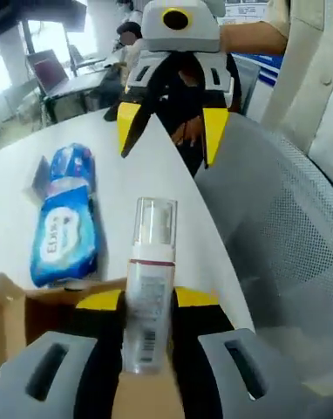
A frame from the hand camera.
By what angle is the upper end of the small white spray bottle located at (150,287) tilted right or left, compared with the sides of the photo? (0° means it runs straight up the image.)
Right by 5°
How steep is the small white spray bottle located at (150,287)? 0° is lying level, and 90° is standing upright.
12°
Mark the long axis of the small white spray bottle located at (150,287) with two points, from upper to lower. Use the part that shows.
(158,198) and (142,373)
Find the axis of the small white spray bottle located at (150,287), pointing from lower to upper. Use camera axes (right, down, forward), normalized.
x=0.05, y=-0.91, z=0.41
